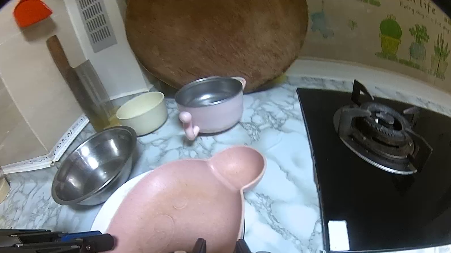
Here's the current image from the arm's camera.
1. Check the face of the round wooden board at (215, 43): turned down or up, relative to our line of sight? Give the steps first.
Normal (right, down, forward): (-0.07, 0.61, -0.79)
Result: Down.
